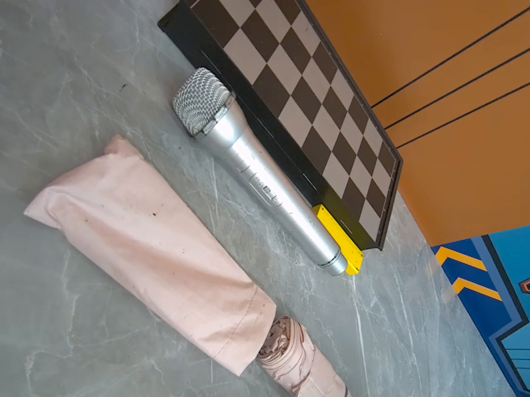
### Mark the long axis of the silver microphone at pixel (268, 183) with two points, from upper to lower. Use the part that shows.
(185, 82) and (342, 273)

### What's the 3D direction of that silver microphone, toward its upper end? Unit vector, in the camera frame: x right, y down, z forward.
[-0.63, -0.67, -0.39]

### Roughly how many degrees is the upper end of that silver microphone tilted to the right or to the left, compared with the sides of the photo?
40 degrees left.

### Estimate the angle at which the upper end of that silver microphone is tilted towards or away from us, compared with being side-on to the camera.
25 degrees towards.

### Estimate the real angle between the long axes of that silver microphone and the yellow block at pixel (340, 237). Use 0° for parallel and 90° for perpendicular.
8 degrees.

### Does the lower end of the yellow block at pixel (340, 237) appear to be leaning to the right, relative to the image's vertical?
Yes.

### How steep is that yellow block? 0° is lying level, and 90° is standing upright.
0 degrees.

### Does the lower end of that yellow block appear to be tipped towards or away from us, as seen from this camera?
Away.

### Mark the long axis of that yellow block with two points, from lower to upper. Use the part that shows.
(363, 269) and (317, 205)

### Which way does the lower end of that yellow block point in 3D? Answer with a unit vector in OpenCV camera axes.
[0.64, 0.73, 0.26]

